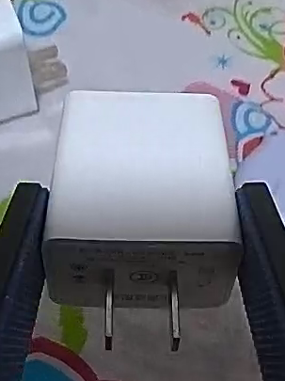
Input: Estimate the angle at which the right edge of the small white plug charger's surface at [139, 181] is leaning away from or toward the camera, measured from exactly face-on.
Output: 1 deg away
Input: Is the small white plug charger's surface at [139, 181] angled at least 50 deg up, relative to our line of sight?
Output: no
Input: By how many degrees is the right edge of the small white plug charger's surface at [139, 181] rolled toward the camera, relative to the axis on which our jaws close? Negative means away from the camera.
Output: -1
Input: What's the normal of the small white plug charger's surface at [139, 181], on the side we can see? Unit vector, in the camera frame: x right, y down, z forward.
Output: [0.02, -0.62, -0.78]
